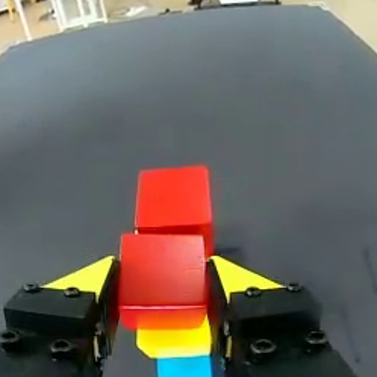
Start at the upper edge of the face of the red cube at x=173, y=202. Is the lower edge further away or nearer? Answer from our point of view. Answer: Nearer.
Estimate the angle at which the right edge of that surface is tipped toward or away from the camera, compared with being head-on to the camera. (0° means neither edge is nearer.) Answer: 7 degrees toward.
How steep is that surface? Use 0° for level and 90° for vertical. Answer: 2 degrees.
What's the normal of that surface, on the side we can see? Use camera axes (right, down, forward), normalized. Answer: (-0.07, -0.60, -0.80)
